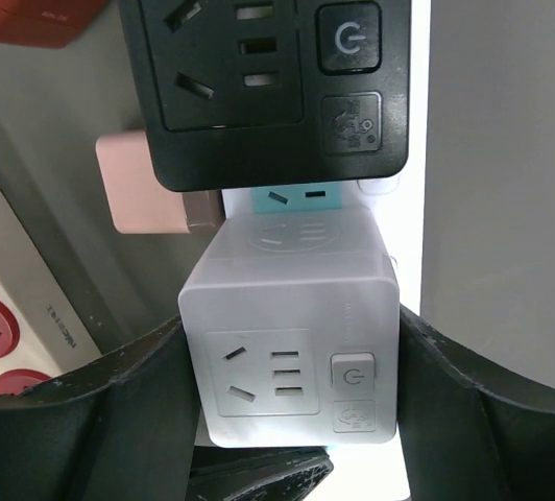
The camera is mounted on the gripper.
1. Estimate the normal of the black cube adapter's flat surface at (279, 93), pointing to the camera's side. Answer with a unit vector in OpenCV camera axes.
[-0.05, 0.42, -0.91]
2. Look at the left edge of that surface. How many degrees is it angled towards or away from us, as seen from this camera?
Away from us by 2°.
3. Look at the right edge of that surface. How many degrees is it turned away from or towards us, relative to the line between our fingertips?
Away from us by 1°.
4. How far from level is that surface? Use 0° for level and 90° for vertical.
1°.
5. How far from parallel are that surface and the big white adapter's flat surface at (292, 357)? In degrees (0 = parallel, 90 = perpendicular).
3°.
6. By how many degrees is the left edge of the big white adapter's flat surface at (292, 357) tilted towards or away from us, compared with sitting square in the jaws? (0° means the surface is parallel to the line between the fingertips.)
Away from us by 2°.
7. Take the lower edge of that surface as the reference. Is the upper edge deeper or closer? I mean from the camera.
Closer.
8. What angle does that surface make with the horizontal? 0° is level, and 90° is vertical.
2°.
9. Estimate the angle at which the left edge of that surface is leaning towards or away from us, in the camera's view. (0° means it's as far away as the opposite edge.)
Away from us by 4°.
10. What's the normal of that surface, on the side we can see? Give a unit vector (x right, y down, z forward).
[-0.09, 0.39, -0.92]
